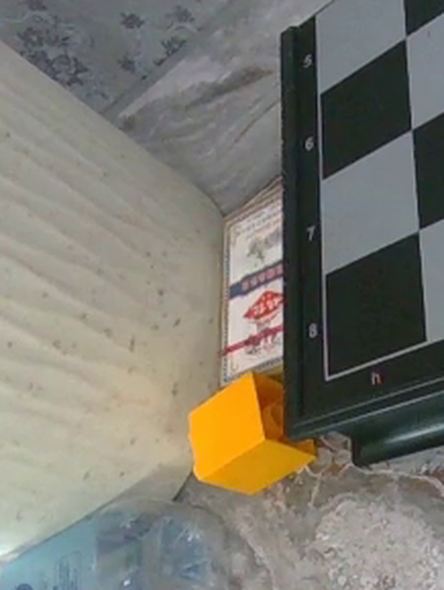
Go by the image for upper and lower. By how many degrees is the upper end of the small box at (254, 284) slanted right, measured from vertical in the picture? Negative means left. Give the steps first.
Ends: upper (256, 180); lower (252, 383)
Result: 1
